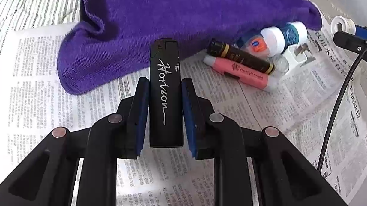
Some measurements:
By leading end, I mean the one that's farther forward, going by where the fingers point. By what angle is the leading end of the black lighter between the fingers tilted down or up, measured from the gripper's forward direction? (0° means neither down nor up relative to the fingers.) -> up by 45°
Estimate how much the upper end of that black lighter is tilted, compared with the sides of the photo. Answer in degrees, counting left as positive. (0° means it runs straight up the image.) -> 2
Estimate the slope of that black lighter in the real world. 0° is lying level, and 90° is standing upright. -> 9°
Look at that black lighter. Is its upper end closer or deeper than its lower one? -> deeper
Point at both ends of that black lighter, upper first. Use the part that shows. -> 163,38 and 167,147
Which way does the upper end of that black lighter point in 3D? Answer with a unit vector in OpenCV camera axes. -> x=-0.07, y=-0.99, z=0.15
